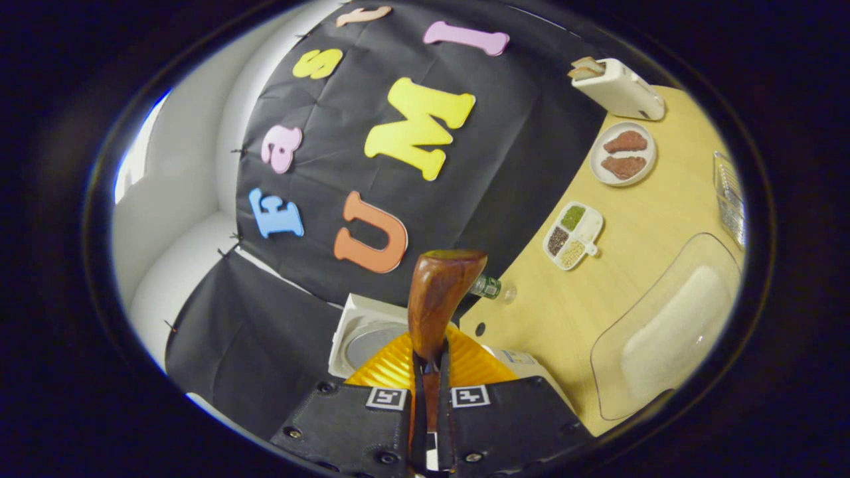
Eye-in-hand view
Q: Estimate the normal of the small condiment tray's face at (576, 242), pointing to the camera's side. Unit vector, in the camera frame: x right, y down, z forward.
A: x=-0.91, y=-0.39, z=-0.13
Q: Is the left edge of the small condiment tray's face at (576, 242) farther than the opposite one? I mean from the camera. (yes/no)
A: yes
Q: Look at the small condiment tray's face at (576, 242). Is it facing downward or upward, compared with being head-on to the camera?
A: up
